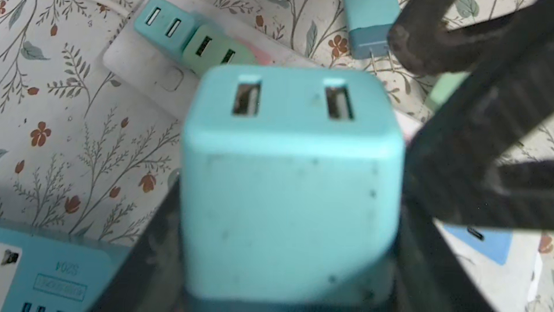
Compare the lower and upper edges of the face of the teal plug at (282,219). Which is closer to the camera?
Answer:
upper
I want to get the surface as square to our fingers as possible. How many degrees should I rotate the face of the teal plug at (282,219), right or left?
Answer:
turn it right by 2°
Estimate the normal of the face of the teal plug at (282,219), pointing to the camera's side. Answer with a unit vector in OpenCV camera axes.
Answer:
x=-0.04, y=0.56, z=-0.82
